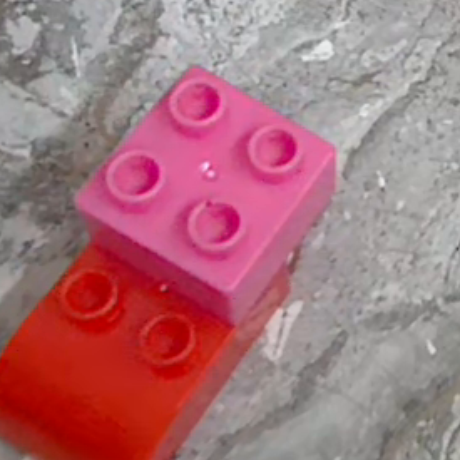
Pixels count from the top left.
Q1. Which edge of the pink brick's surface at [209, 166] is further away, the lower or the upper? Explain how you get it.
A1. Normal (right, down, forward): x=-0.07, y=-0.34, z=-0.94
Result: the upper edge

